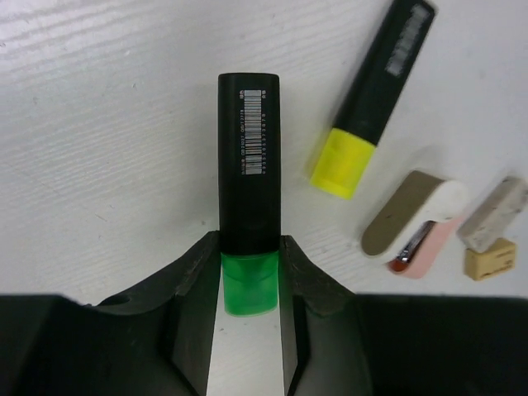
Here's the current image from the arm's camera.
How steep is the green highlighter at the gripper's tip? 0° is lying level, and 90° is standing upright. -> 5 degrees
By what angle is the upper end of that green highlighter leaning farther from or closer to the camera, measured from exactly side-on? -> Closer to the camera by 16 degrees
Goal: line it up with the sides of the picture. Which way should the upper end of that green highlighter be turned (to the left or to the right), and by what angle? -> Turn it to the right by 2 degrees
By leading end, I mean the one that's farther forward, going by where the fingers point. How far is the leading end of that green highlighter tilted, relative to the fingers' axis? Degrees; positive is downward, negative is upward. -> -54
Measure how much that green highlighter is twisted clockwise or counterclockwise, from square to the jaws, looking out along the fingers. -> Counterclockwise by 1 degree
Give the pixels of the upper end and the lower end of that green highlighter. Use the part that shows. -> (245,73) and (252,316)
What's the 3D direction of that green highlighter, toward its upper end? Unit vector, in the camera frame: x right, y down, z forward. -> [-0.02, -0.97, -0.24]
